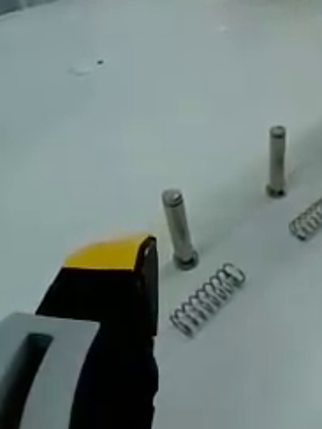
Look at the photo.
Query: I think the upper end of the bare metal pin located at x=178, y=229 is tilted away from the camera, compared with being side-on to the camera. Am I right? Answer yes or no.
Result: No
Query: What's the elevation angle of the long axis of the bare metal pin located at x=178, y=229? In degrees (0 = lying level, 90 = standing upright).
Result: 86 deg
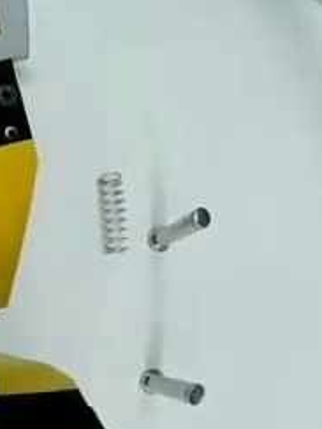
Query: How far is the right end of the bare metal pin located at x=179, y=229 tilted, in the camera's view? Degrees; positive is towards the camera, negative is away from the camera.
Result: 55
